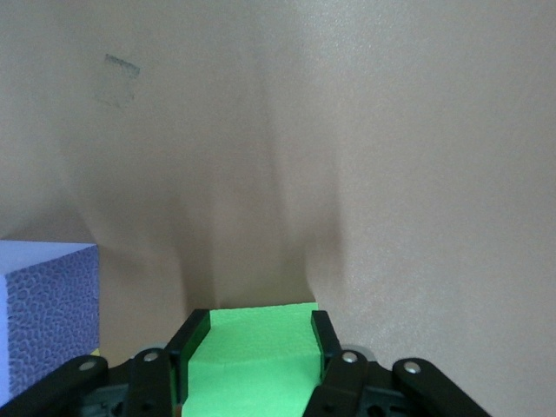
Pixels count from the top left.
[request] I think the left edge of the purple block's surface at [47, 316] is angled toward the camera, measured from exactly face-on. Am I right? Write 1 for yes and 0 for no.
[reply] 1
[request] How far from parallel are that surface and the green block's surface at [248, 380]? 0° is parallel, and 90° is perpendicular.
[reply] 83 degrees
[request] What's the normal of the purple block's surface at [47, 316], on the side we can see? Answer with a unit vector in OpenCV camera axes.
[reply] (1.00, 0.03, -0.07)
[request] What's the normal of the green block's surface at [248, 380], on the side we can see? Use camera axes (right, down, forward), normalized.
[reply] (0.04, 0.08, -1.00)
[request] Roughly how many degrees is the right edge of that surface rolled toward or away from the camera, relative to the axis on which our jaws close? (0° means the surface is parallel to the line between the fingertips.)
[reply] 3 degrees away from the camera
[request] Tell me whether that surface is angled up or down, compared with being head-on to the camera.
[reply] down
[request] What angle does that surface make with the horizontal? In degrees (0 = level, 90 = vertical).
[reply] 5 degrees
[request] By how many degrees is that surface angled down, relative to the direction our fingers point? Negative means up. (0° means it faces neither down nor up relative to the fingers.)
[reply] 0
